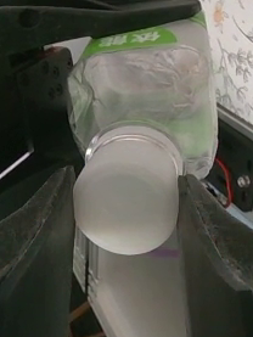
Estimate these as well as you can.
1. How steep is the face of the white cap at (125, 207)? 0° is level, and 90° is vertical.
62 deg
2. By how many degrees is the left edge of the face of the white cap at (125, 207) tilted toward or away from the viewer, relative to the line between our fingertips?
2 deg away
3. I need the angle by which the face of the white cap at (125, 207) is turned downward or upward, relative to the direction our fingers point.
30 deg up
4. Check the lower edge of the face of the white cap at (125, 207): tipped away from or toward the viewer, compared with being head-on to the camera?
Away
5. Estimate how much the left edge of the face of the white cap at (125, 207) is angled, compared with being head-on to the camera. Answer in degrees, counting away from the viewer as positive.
4
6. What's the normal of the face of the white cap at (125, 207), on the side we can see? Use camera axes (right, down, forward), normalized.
x=-0.06, y=0.44, z=-0.90
